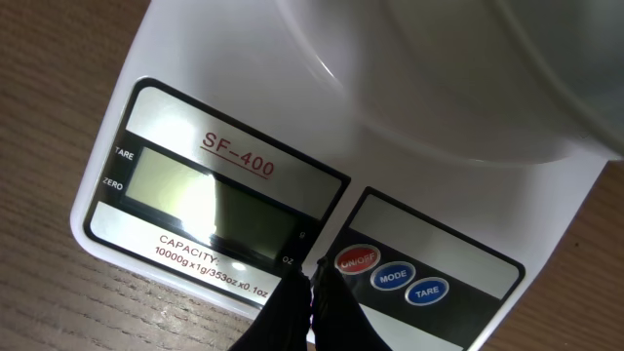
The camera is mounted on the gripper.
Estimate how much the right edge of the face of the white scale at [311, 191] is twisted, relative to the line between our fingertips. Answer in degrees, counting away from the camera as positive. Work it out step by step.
Normal (right, down, forward): x=0.06, y=0.25, z=-0.97
Line between the fingertips: x=1.00, y=0.01, z=-0.01
Result: 4
